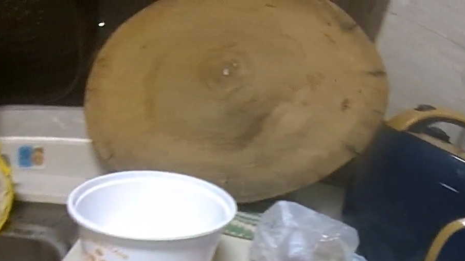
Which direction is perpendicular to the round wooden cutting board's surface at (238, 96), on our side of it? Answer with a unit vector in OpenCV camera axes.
x=-0.09, y=-0.13, z=-0.99
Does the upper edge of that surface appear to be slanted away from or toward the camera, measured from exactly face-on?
away
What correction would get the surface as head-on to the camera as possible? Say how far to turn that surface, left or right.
turn it 5 degrees right
